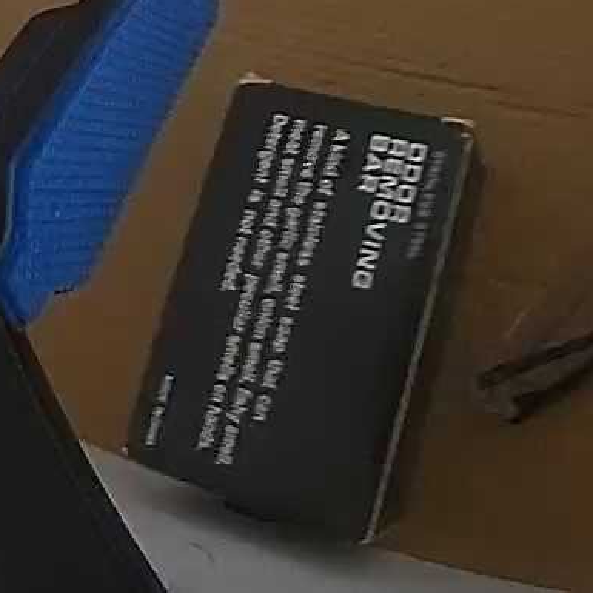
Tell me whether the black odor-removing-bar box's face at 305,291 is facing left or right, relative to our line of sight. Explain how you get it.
Normal (right, down, forward): x=-0.29, y=-0.14, z=-0.95
Result: left

